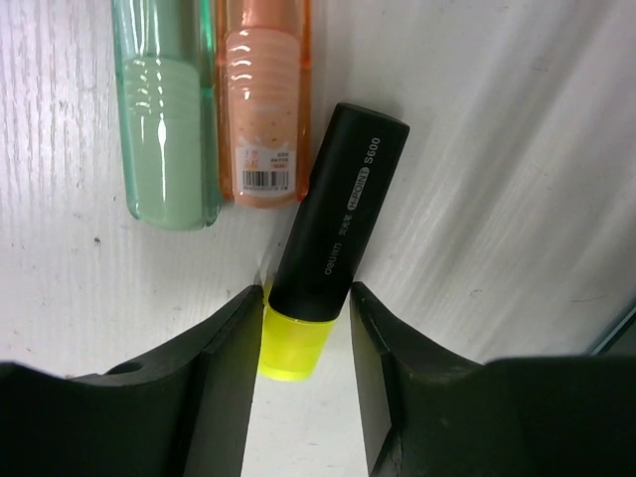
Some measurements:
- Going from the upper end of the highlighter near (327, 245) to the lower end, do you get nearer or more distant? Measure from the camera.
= More distant
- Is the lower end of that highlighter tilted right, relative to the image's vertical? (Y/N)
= N
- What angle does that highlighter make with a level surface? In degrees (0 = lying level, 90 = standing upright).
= 5°
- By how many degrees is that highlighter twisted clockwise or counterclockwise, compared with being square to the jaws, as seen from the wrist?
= 22° clockwise
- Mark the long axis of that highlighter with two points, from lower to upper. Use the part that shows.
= (274, 379) and (379, 112)
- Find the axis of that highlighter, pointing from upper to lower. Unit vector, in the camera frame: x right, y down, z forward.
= (-0.33, 0.87, 0.37)
